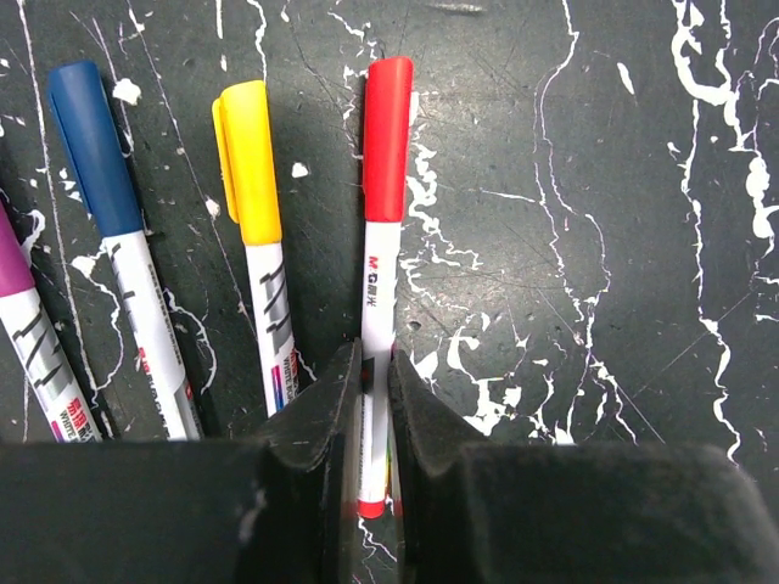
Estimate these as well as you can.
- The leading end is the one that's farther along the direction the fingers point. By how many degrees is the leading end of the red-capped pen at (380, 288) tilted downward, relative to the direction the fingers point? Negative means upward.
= -58
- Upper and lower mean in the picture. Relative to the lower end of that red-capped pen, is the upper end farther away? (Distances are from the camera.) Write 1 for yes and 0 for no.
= 0
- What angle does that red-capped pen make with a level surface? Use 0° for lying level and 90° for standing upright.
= 2°
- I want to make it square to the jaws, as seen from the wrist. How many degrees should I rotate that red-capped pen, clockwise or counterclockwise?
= Turn it 2° CCW
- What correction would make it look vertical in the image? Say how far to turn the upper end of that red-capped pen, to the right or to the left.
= Turn it 2° left
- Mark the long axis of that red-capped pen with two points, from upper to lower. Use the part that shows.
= (389, 57) and (371, 517)
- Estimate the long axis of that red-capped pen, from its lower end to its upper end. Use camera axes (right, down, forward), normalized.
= (0.04, -0.95, -0.29)
